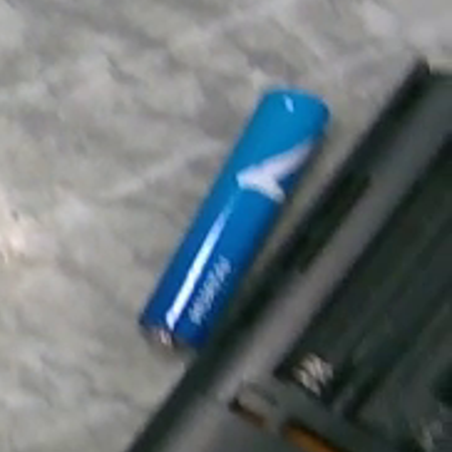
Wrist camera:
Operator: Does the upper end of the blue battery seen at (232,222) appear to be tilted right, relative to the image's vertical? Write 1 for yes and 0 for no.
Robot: 1
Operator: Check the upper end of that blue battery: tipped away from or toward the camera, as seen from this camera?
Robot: away
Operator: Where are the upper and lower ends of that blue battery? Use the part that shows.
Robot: (304,91) and (166,344)
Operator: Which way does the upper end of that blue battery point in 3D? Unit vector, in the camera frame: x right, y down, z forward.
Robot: [0.41, -0.88, 0.25]
